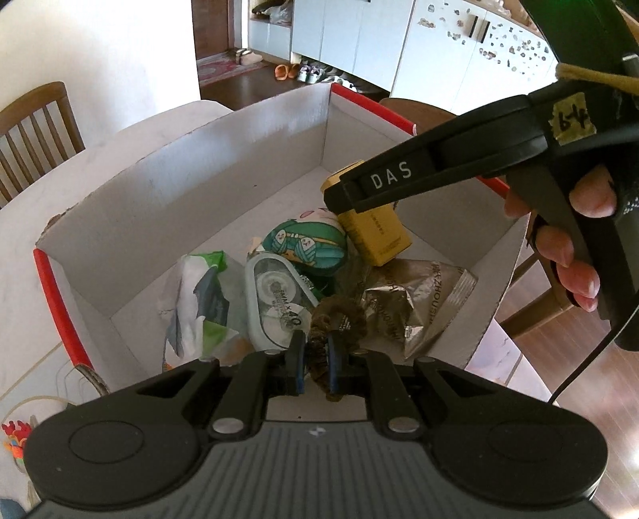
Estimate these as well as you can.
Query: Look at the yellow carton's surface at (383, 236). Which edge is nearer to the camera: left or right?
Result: the left edge
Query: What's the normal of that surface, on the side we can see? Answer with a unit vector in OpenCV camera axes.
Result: x=0.24, y=0.11, z=-0.96
